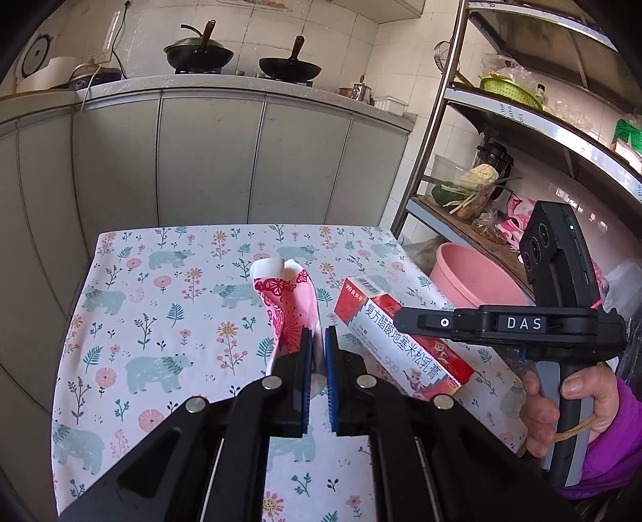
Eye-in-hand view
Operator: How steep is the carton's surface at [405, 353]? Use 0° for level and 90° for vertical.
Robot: 80°
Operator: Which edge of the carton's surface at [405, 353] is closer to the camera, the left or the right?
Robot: Right
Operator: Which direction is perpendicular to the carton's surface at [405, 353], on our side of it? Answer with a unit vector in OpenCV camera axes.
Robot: (-0.75, 0.01, -0.67)
